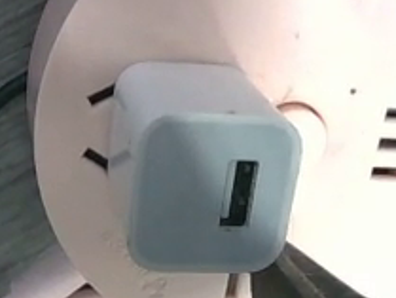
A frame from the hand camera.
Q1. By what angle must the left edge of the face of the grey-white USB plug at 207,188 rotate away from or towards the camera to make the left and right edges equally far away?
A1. turn it away from the camera by 13 degrees

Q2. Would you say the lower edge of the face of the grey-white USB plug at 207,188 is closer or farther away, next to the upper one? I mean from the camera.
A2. farther away

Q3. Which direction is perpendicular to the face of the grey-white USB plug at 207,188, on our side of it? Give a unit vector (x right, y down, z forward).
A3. (0.20, 0.32, -0.93)

